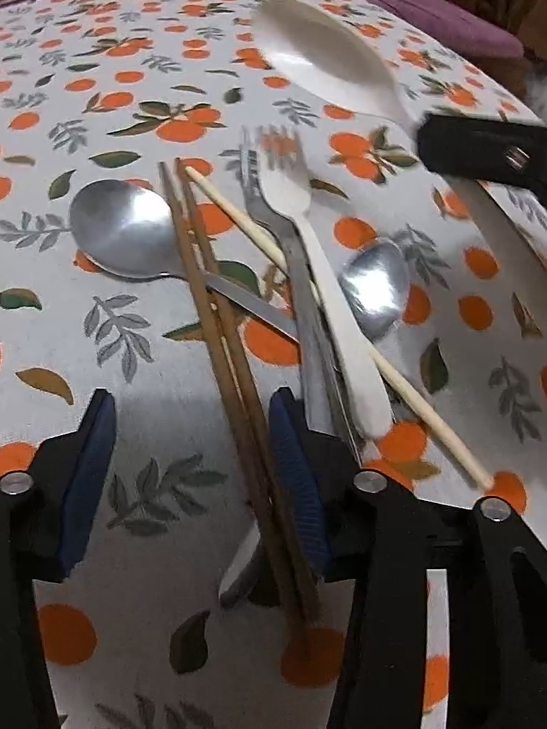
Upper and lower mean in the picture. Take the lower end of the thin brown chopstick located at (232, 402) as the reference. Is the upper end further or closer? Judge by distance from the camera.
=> further
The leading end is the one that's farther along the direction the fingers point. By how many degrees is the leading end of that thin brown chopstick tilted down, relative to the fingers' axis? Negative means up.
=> -40
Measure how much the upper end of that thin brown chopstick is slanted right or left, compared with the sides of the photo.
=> 16 deg left
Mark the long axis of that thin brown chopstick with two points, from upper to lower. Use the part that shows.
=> (160, 162) and (301, 637)
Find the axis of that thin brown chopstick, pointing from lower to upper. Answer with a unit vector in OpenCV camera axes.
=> [-0.32, -0.88, 0.35]
